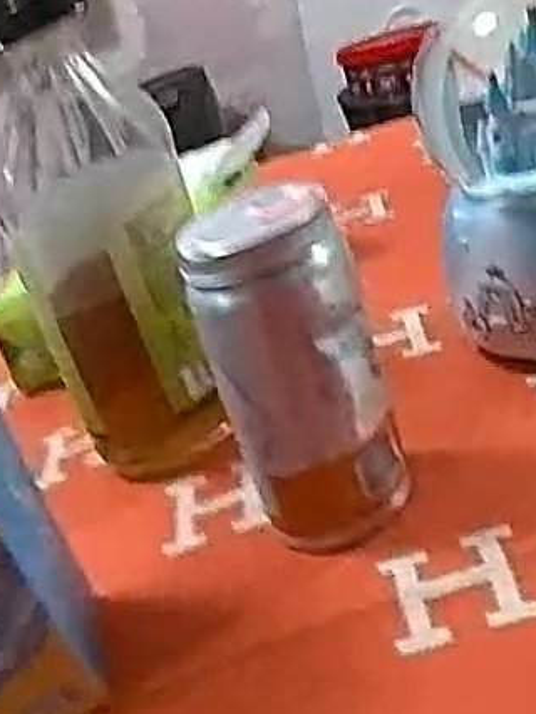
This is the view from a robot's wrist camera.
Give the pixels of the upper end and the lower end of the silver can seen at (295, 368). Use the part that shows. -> (249, 189) and (351, 547)
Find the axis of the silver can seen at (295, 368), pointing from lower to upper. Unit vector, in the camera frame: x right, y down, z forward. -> (-0.30, -0.89, -0.36)
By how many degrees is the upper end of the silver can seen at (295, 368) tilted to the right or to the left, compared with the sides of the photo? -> To the left by 16°
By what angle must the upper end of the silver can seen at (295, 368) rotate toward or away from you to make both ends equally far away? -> Turn it away from me by 23°
